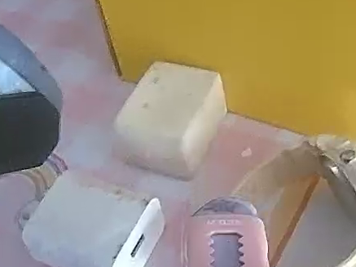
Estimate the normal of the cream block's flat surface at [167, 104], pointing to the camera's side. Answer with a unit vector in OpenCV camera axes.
x=-0.21, y=-0.61, z=-0.76
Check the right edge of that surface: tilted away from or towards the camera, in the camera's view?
towards the camera
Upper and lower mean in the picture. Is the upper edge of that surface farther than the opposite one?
yep
